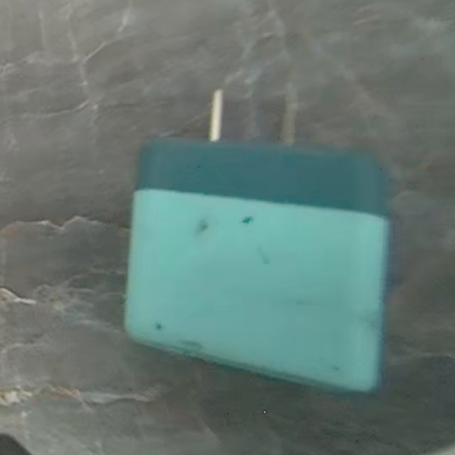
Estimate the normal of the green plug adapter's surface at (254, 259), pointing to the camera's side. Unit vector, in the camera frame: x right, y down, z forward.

(0.11, -0.18, -0.98)

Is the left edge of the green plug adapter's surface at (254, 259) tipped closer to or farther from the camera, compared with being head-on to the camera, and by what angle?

closer by 8°

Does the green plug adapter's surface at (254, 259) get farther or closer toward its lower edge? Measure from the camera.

closer

